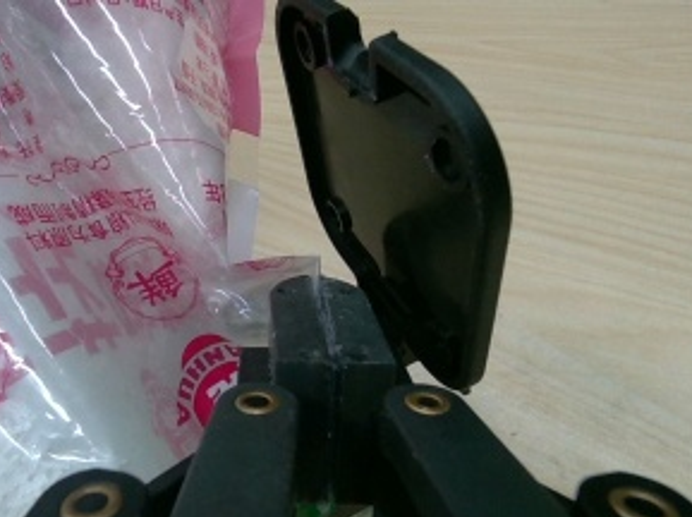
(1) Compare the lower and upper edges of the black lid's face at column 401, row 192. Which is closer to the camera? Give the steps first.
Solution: Normal (right, down, forward): [-0.88, 0.42, -0.22]
Result: Upper
